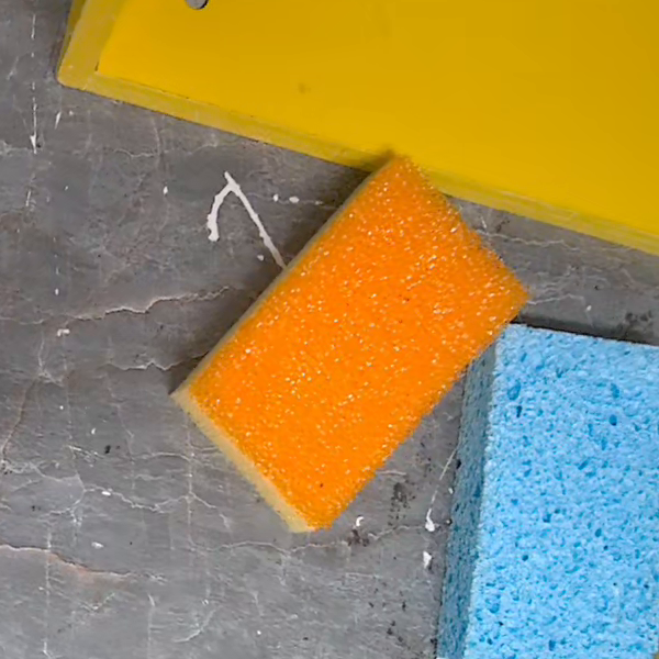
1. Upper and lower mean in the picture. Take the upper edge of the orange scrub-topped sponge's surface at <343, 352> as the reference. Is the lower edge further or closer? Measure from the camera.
Closer.
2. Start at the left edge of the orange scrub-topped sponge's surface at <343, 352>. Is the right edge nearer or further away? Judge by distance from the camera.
Further away.
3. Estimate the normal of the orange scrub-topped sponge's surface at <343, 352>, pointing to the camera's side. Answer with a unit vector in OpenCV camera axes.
[0.51, -0.20, -0.84]
